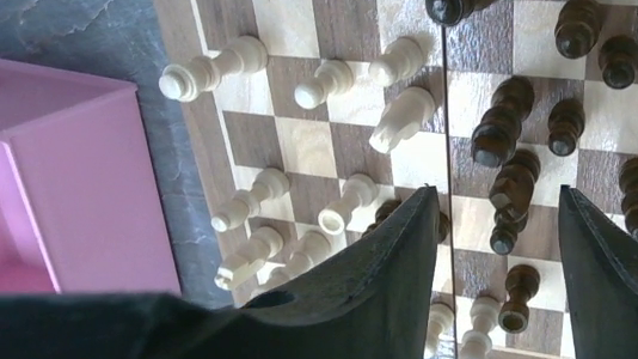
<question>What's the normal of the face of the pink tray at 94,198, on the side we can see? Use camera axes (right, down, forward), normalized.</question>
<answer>[0.88, 0.19, -0.44]</answer>
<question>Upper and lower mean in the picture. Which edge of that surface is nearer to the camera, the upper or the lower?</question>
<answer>The upper edge</answer>
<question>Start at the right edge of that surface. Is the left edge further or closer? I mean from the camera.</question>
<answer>Closer</answer>
